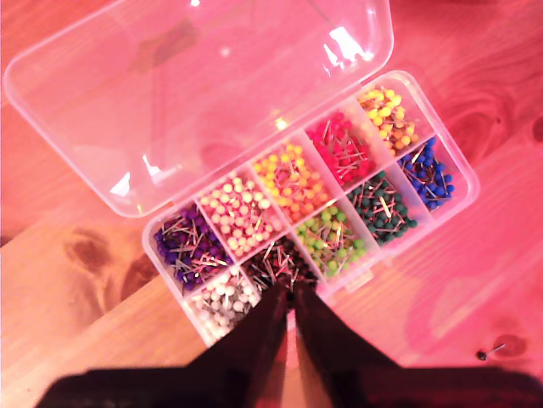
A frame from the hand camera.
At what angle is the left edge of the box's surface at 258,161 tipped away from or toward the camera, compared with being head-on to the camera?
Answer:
Toward by 1 degree
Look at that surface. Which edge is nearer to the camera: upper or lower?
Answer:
Lower
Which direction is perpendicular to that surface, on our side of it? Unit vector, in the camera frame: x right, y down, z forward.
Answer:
(0.05, -0.17, -0.98)
